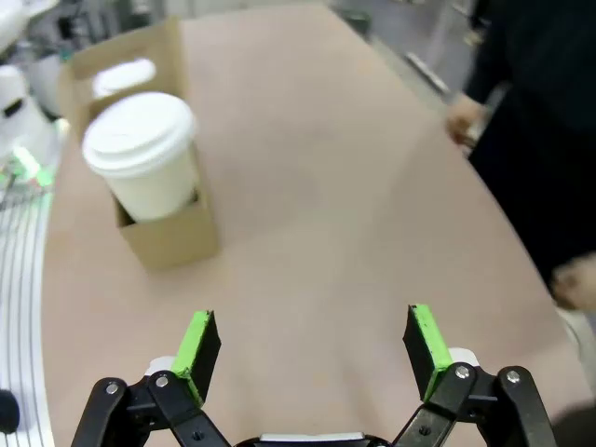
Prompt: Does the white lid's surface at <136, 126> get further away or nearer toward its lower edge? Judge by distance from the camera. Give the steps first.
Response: Normal (right, down, forward): [0.05, -0.54, -0.84]
Result: nearer

